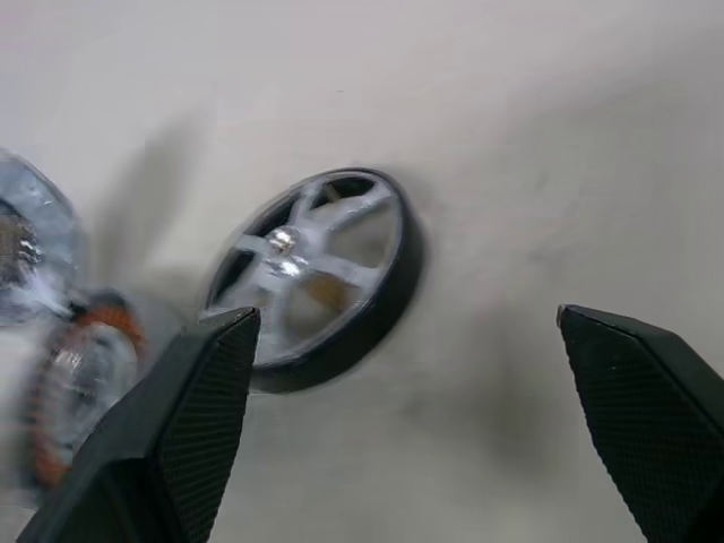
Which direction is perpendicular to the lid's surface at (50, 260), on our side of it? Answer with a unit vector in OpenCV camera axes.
[0.16, 0.25, -0.95]
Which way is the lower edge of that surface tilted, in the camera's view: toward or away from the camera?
away
